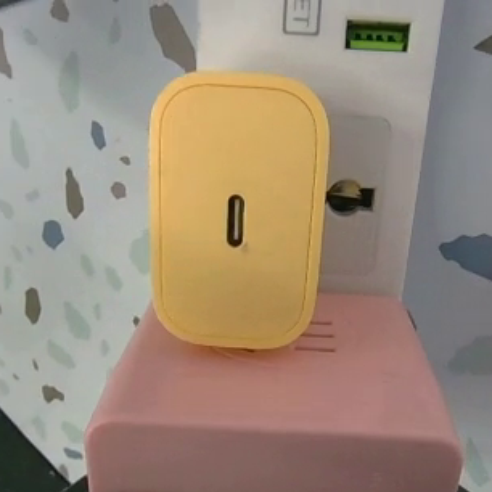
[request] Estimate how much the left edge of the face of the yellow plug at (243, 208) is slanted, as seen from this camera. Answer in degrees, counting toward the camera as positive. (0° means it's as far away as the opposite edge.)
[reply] -4
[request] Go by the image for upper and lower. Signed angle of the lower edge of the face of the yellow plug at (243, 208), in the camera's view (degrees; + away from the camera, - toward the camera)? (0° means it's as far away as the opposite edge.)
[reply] 2
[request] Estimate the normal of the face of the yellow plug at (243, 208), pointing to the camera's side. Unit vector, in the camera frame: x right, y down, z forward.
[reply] x=-0.07, y=0.09, z=-0.99
